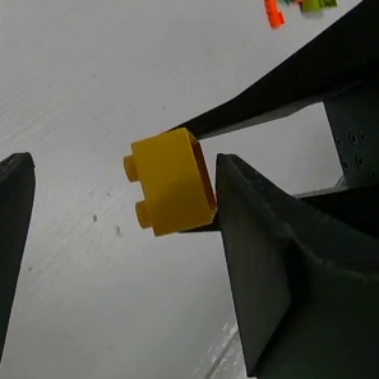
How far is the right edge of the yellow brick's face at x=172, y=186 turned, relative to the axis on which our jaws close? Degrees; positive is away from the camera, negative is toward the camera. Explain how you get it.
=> Normal (right, down, forward): (-0.06, 0.07, -1.00)
Line between the fingertips: (1.00, -0.01, 0.09)
Result: -9
